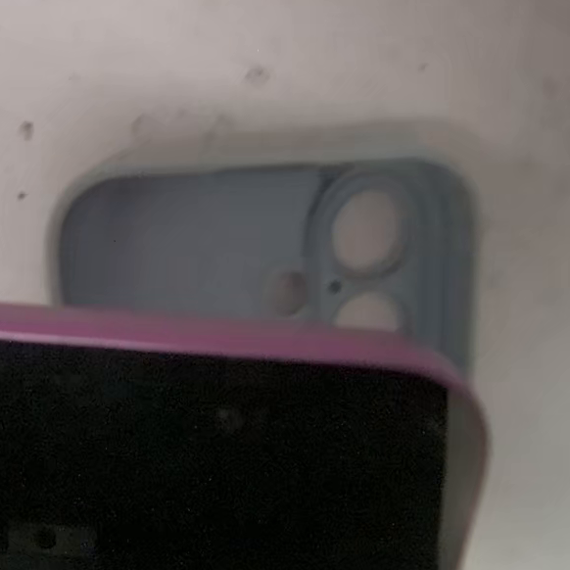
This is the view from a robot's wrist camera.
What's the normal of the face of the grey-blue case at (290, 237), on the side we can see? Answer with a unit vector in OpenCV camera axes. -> [0.32, 0.15, -0.94]
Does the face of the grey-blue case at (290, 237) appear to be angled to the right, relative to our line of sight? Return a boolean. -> True
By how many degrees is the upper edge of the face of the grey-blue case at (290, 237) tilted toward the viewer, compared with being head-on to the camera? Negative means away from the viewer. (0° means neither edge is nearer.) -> 5
